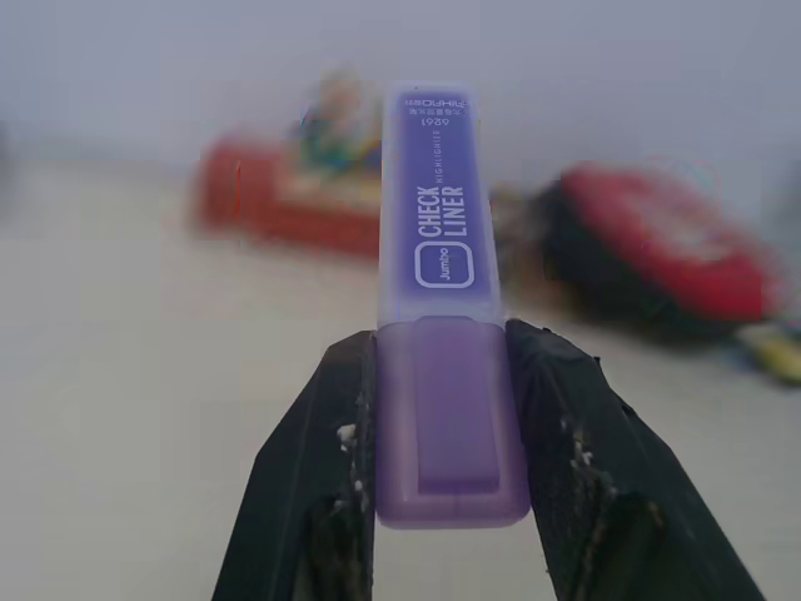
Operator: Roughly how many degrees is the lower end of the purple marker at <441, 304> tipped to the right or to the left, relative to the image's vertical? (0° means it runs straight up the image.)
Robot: 4 degrees right.
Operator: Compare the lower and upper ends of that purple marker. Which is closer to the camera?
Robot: Lower.
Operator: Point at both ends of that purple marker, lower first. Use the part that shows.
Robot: <456, 527> and <425, 83>
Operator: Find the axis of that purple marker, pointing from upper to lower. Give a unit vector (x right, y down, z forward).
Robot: [0.01, 0.81, -0.59]
